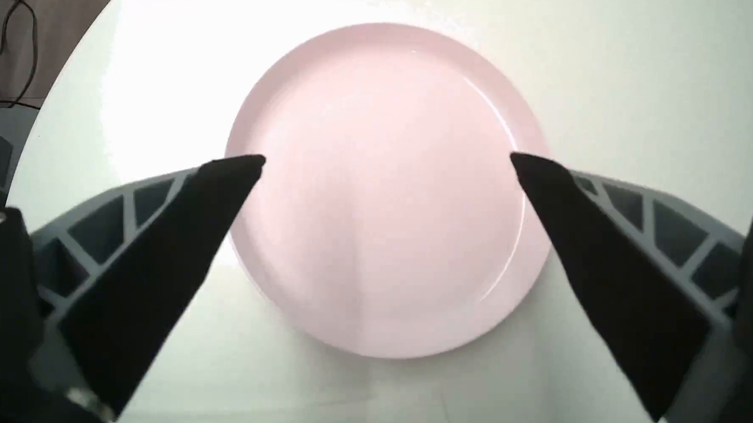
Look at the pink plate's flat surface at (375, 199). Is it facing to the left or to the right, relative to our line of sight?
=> right
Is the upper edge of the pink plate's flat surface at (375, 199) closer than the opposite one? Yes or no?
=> no
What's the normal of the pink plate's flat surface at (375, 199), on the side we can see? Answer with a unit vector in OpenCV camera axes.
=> [0.14, -0.17, -0.98]
